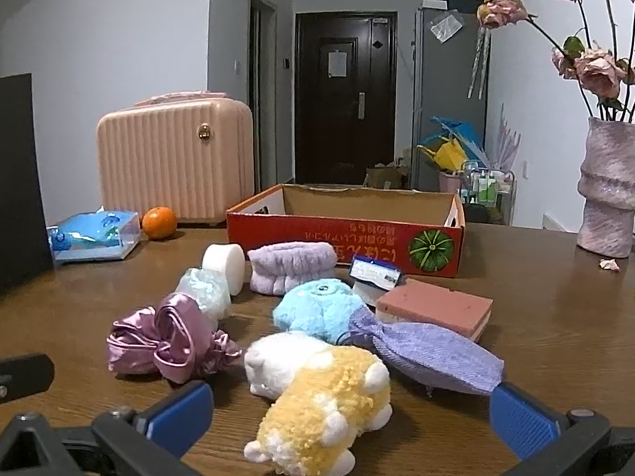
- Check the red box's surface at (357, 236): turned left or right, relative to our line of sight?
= left
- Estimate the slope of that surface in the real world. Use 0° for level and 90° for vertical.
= 88°
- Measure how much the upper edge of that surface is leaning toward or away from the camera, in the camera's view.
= toward the camera by 20°
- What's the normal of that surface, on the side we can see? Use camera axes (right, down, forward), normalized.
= x=-0.26, y=0.34, z=-0.90
